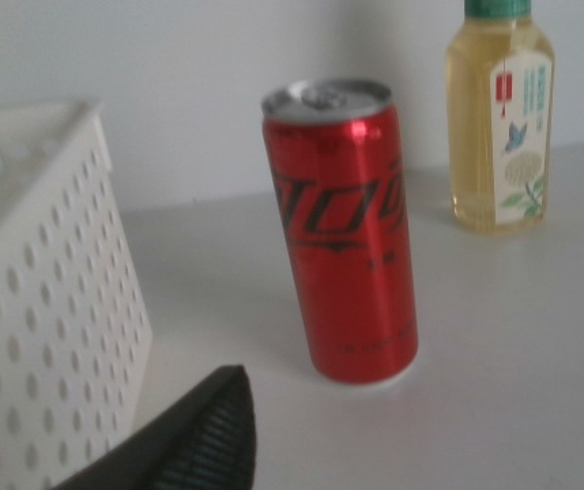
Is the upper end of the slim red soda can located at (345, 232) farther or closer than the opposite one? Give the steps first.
Ends: upper (323, 79); lower (366, 382)
Axis, lower to upper (right, down, forward): (-0.16, -0.81, -0.56)
Result: closer

